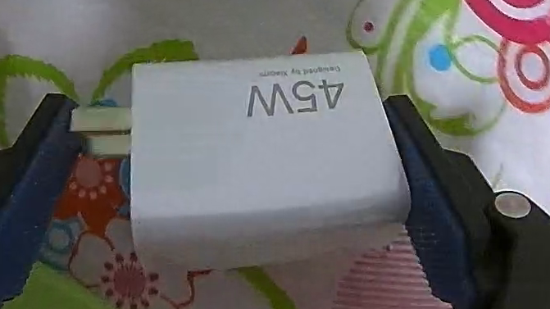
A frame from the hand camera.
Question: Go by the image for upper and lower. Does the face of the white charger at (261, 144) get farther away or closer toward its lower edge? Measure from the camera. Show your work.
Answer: Normal (right, down, forward): [0.08, -0.28, -0.96]
Result: Closer.

